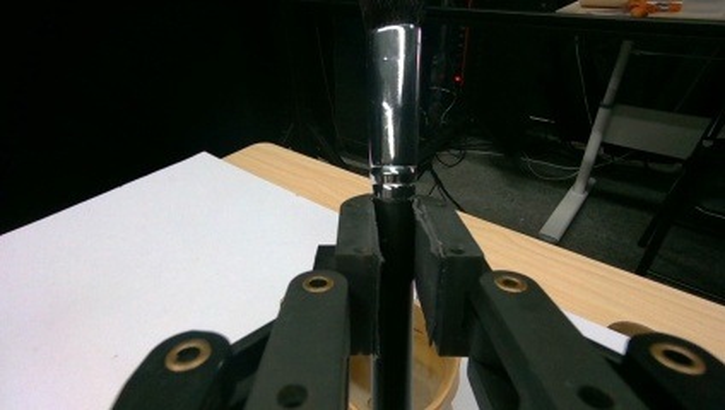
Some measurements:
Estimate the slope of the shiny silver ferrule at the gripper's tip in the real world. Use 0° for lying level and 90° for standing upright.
66°
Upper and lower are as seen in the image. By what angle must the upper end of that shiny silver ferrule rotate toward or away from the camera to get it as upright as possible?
Turn it 24° toward the camera
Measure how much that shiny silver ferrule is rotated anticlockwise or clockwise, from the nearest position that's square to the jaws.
1° anticlockwise
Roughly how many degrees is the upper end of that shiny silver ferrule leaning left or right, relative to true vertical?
3° left
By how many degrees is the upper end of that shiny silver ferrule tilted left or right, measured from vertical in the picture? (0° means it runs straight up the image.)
0°
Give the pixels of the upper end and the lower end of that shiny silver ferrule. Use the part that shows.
<394, 25> and <394, 197>
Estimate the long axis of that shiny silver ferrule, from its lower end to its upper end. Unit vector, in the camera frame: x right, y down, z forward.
[-0.02, -0.98, -0.19]
